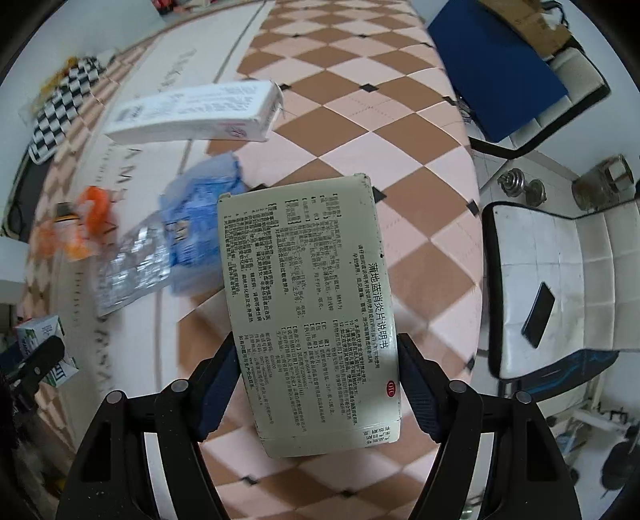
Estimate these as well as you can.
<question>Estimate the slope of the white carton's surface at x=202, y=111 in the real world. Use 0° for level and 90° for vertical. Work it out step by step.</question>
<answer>Normal (right, down, forward): x=-0.06, y=-0.15, z=-0.99
Up: x=-0.06, y=-0.17, z=-0.98
Result: 1°</answer>
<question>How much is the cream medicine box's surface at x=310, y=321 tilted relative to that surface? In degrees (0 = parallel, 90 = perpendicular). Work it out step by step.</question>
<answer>Normal (right, down, forward): x=0.00, y=-0.09, z=-1.00
Other normal: x=-0.06, y=-0.15, z=-0.99
Result: 5°</answer>
